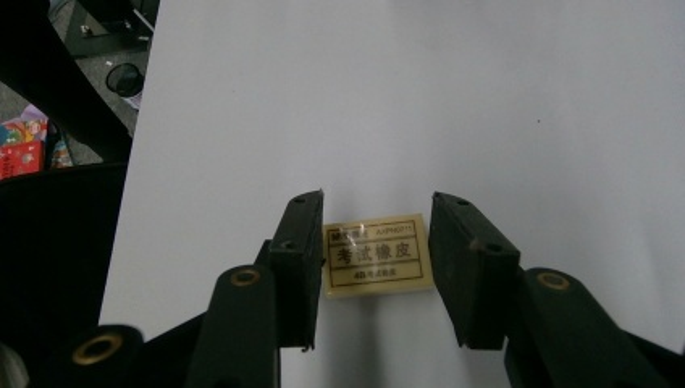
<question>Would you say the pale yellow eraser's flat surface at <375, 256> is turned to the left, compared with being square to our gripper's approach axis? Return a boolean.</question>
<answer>true</answer>
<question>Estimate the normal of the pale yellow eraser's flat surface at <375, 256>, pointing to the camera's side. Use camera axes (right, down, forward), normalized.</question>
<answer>x=-0.11, y=-0.30, z=-0.95</answer>
